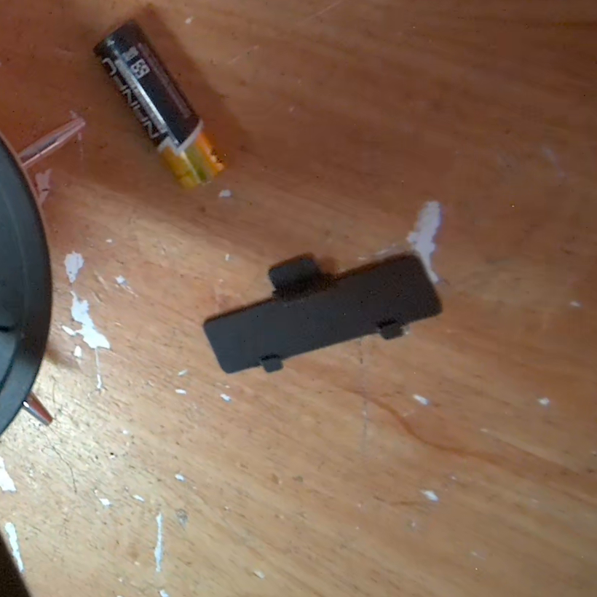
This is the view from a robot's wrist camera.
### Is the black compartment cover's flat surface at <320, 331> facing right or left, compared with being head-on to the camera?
Right.

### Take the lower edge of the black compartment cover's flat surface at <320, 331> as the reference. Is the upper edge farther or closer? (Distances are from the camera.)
Closer.

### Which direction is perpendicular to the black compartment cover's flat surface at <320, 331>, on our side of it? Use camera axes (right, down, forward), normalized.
(0.31, 0.31, -0.90)

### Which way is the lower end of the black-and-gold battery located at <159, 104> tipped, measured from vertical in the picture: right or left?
Right.

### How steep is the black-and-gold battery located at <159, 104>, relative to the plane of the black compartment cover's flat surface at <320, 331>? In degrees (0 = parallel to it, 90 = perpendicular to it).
0 degrees.

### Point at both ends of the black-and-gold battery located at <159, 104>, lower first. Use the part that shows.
<205, 182> and <113, 29>

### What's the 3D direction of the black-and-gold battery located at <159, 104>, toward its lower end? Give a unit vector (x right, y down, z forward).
(0.39, 0.82, 0.41)

